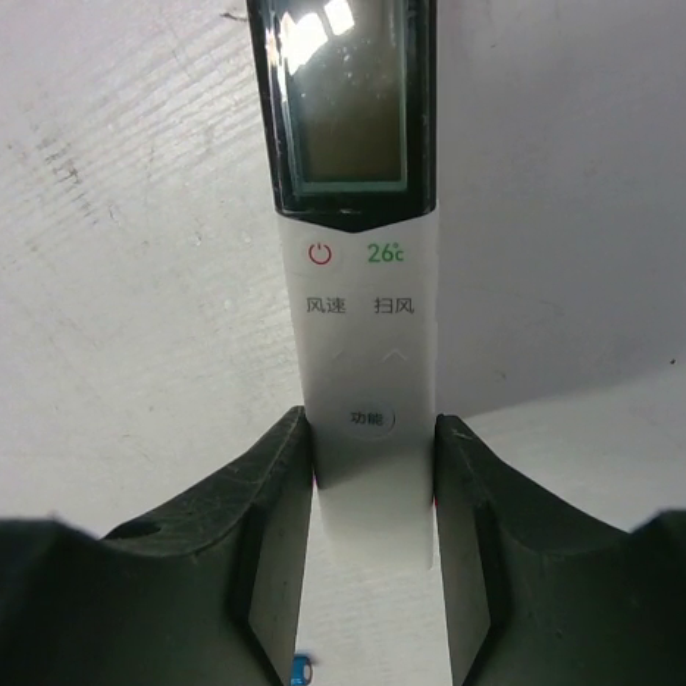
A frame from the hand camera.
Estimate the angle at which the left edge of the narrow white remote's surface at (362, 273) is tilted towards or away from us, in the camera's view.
8° away.

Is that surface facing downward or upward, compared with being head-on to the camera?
Down.

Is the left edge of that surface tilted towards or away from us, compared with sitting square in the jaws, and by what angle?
6° away.

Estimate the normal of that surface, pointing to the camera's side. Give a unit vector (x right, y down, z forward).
(-0.15, 0.52, -0.84)

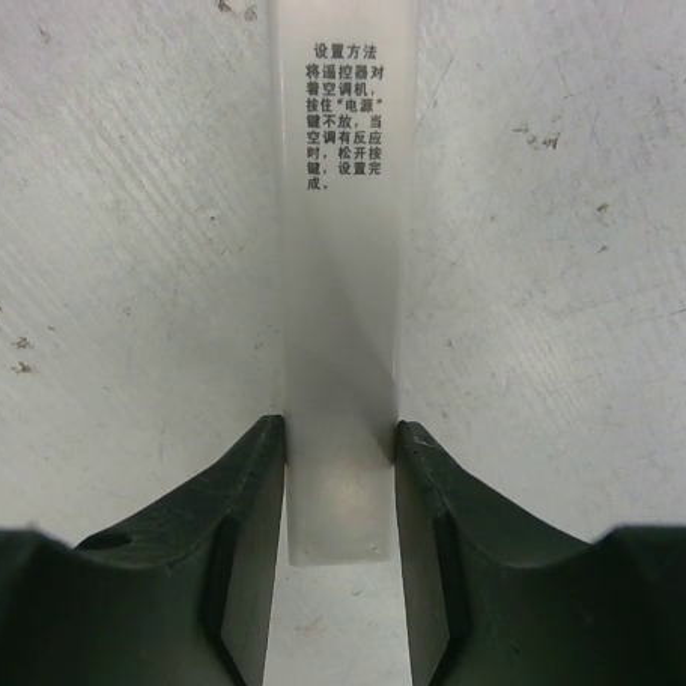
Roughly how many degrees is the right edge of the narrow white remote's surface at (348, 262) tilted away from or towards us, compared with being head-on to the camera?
5° away.

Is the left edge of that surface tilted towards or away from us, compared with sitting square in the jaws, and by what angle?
5° towards.

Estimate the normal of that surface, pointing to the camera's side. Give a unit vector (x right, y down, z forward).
(0.08, 0.40, -0.91)

